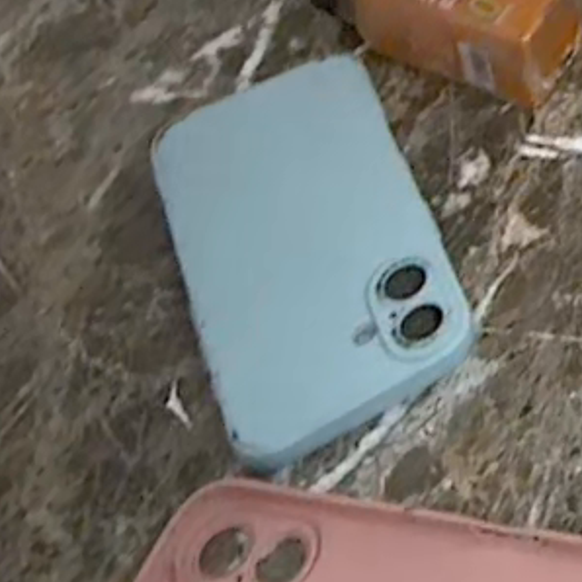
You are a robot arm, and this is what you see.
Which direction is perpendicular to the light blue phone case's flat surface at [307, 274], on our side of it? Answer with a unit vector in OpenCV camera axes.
(-0.25, -0.57, -0.78)
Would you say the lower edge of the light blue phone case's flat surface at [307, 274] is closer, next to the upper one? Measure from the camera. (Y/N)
Y
